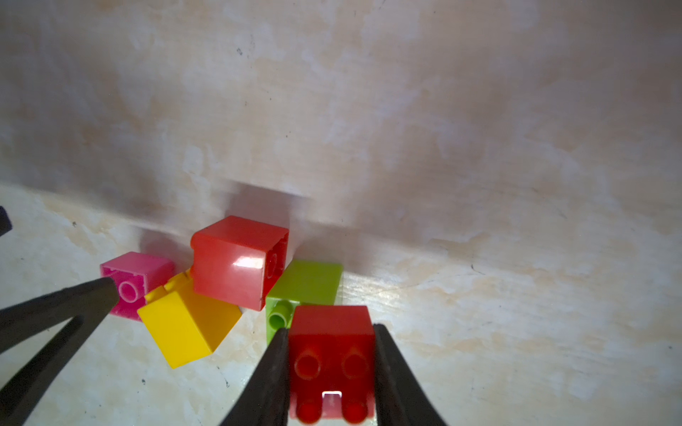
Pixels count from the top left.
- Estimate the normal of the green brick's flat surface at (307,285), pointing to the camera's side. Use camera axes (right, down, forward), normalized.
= (0.13, -0.96, -0.26)
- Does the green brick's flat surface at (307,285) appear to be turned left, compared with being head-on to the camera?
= no
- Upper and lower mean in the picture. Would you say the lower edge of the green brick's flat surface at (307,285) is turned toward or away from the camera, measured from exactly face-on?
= toward
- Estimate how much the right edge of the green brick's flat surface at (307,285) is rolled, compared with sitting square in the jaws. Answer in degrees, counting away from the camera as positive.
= 6
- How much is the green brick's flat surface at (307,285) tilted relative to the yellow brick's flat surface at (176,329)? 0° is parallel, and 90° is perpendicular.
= 90 degrees
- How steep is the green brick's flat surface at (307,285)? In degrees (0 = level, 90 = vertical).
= 90 degrees
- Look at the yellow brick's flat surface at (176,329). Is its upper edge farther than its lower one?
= no
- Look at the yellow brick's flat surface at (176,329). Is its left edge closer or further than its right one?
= further
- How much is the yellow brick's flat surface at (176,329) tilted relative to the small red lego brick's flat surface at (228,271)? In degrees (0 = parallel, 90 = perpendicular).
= 1 degree
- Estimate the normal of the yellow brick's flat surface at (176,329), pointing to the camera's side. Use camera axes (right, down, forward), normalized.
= (-0.12, 0.24, -0.96)
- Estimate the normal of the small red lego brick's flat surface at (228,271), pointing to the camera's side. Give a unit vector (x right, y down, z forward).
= (-0.13, 0.24, -0.96)
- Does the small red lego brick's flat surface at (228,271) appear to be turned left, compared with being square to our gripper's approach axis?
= yes
